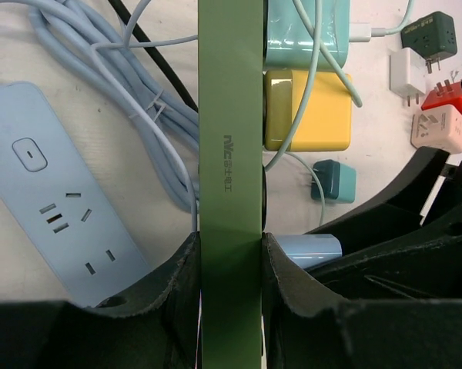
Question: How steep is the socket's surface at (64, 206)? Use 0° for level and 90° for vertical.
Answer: 2 deg.

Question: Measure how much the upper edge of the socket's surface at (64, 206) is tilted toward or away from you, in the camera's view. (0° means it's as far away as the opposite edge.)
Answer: 2 deg away.

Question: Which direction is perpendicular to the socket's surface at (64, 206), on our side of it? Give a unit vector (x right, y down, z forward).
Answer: [0.55, -0.09, -0.83]

